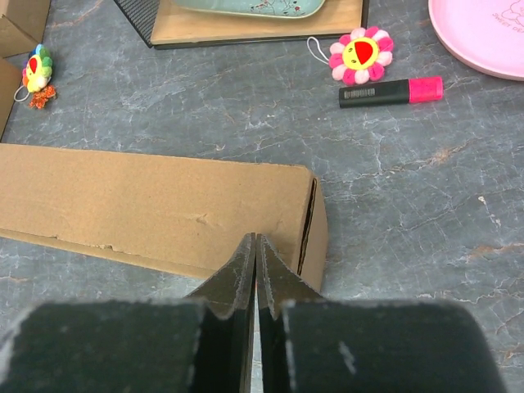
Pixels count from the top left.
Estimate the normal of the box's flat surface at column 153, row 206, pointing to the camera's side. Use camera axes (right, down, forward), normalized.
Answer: [-0.20, -0.37, -0.91]
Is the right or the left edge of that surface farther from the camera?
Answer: Left
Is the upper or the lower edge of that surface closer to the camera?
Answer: Lower
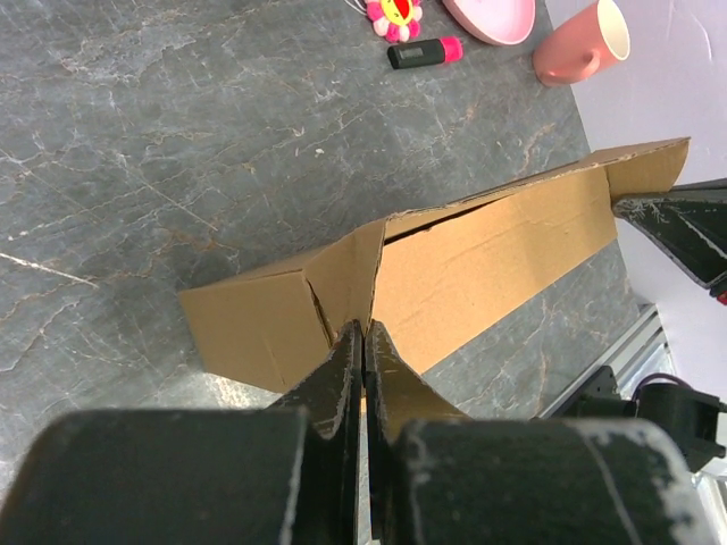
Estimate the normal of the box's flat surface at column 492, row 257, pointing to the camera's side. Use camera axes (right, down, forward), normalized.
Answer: [0.62, -0.01, -0.78]
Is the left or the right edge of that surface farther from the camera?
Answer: Right
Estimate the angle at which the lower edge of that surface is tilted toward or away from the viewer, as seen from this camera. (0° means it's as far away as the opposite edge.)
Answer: 3 degrees toward
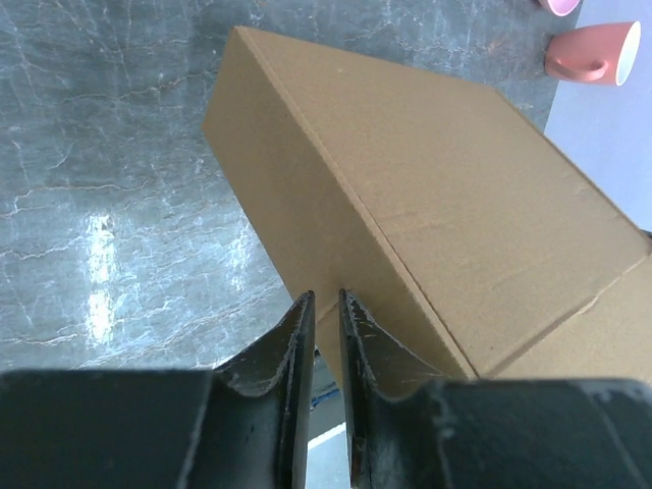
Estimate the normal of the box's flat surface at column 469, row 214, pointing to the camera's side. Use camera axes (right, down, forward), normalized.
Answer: [0.46, -0.59, -0.67]
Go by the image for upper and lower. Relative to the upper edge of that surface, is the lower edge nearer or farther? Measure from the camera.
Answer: Nearer
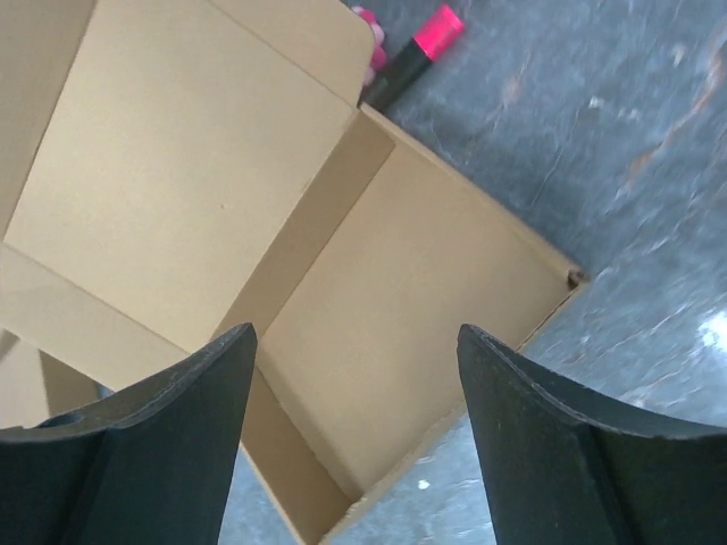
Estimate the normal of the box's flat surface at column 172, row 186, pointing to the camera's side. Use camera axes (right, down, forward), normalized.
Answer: [-0.06, 0.34, -0.94]
